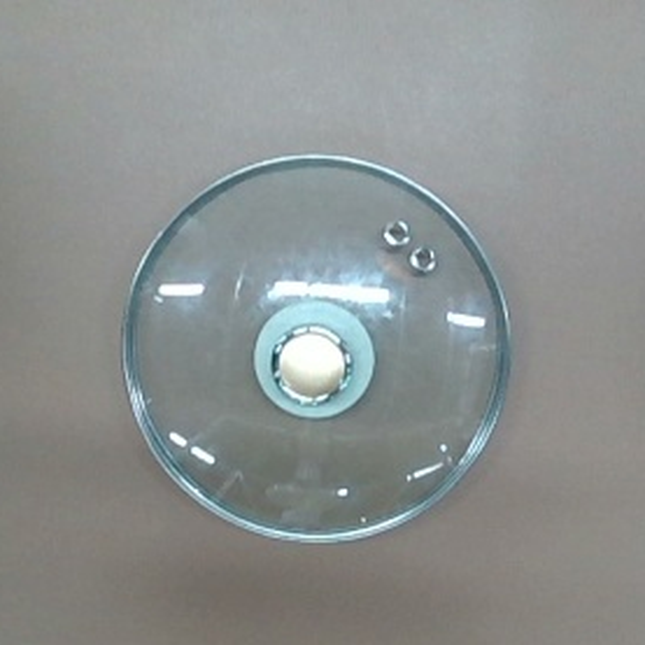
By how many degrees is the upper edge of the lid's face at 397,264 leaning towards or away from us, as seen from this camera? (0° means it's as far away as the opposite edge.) 1° towards us
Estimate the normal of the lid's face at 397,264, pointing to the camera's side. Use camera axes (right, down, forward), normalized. x=-0.03, y=0.08, z=-1.00
